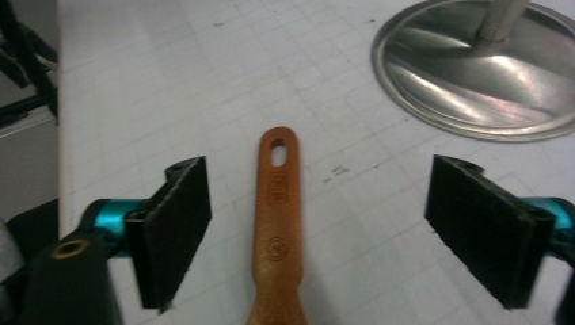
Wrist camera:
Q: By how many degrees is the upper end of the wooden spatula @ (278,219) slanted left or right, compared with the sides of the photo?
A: 1 degree left
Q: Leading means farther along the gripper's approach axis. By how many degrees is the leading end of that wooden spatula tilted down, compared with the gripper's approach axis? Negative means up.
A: -38
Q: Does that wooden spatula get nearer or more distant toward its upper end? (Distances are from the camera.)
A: more distant
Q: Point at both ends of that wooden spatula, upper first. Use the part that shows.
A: (276,126) and (280,324)
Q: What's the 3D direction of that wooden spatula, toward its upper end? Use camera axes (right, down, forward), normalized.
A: x=-0.04, y=-0.83, z=0.55
